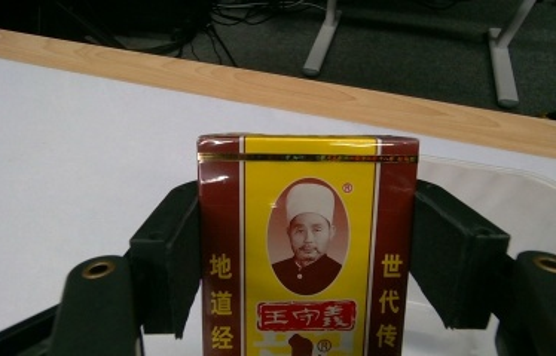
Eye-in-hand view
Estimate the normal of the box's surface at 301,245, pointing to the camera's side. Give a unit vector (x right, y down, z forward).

[0.02, 0.13, -0.99]

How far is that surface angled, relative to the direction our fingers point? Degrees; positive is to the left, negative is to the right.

0

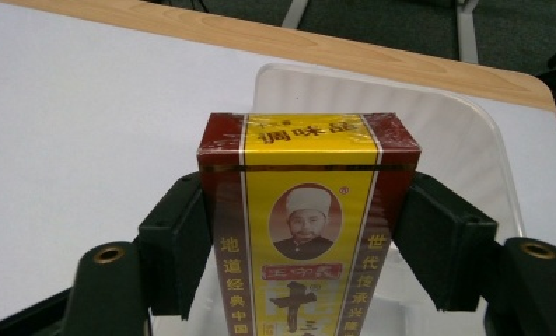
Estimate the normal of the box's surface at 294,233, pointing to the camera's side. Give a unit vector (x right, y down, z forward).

[0.01, 0.48, -0.88]

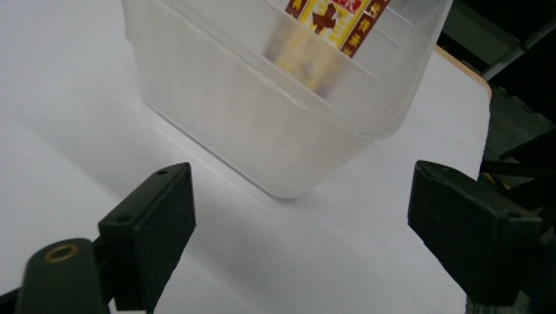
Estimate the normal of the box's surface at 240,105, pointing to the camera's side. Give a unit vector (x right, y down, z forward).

[-0.51, 0.69, -0.51]

